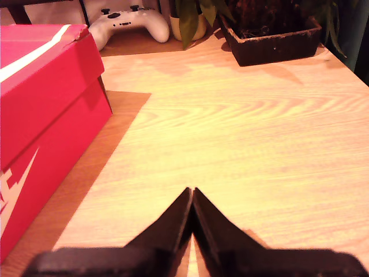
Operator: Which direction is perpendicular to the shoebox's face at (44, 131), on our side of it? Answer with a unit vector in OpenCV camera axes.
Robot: x=0.96, y=0.18, z=-0.22
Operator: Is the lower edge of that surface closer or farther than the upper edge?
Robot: farther
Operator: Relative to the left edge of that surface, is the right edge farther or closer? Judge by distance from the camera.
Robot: farther
